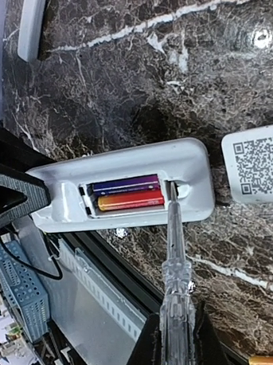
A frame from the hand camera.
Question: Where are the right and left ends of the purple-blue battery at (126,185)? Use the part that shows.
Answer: (159,181) and (93,189)

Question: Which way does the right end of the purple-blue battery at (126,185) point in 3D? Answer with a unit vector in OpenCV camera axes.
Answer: (0.93, -0.12, -0.35)

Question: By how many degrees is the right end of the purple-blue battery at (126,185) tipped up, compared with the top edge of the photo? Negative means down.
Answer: 7

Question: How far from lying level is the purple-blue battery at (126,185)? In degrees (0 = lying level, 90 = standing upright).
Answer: 32 degrees.

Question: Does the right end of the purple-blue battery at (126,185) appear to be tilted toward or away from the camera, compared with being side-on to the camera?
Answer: Toward.

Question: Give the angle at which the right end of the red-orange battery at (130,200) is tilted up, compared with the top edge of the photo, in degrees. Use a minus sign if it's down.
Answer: 8

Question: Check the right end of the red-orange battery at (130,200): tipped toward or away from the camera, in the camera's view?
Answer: Toward.

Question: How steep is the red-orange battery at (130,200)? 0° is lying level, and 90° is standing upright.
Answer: 34 degrees.

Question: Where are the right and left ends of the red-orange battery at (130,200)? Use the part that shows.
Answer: (163,196) and (98,205)

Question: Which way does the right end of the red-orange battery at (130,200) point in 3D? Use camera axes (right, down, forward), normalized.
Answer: (0.93, -0.14, -0.33)

